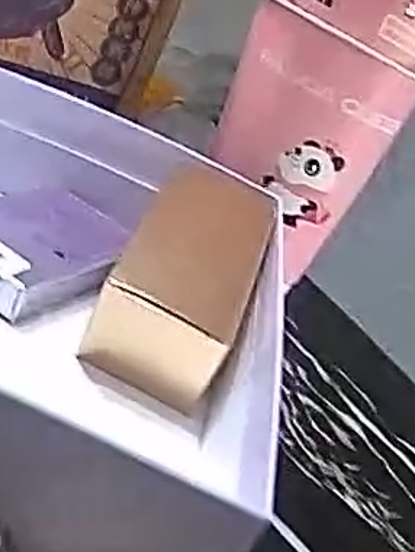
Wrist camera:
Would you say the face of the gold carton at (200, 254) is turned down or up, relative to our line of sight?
up
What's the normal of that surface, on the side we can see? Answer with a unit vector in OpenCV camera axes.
(0.40, -0.73, -0.55)
